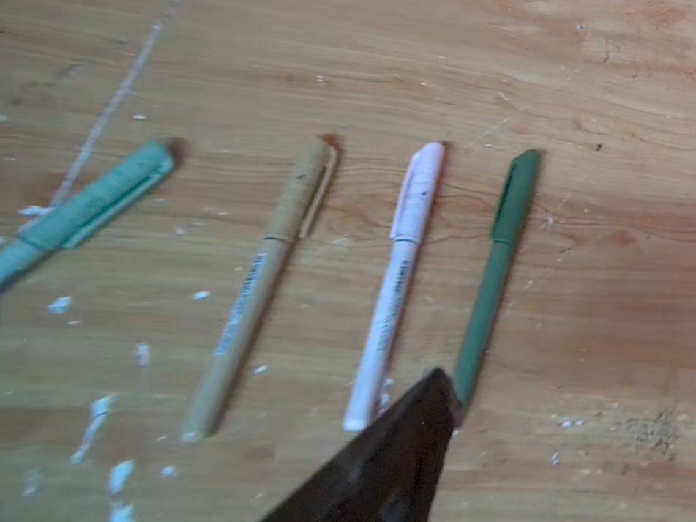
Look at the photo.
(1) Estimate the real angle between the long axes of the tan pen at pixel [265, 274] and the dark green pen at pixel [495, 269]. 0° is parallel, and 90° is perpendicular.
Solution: 5°
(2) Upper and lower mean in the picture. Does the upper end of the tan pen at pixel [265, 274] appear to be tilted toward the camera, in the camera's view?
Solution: no
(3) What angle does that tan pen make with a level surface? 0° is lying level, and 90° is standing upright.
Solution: 0°
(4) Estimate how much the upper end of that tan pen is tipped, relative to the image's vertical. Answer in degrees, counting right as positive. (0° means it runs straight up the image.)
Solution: 24
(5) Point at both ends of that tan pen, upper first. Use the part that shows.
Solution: [325, 139] and [189, 442]
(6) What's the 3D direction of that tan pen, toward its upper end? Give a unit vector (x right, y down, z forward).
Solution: (0.25, -0.92, 0.31)
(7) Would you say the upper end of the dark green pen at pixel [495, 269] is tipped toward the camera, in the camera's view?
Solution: no
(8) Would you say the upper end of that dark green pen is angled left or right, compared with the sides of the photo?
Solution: right
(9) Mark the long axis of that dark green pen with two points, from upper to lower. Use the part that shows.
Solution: [529, 148] and [455, 412]
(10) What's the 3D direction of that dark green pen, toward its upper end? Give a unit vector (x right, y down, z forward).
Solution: (0.33, -0.90, 0.27)
